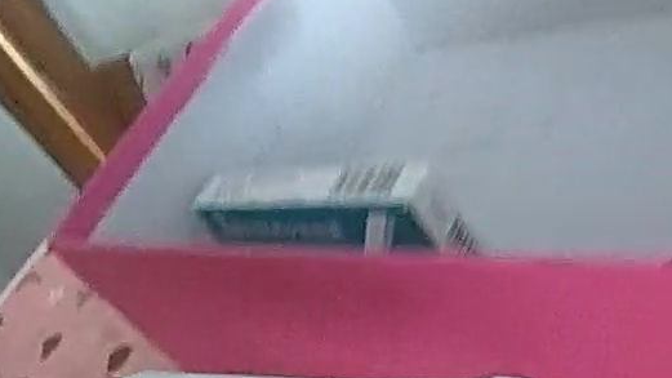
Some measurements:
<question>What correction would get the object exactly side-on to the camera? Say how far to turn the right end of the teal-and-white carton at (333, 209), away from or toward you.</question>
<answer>turn it away from me by 45 degrees</answer>
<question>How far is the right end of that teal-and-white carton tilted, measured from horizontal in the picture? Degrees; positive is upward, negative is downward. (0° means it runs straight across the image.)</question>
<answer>0</answer>
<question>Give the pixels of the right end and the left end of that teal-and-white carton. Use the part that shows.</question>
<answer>(473, 210) and (194, 210)</answer>
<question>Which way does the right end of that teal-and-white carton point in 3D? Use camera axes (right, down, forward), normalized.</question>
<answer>(0.73, -0.02, -0.68)</answer>
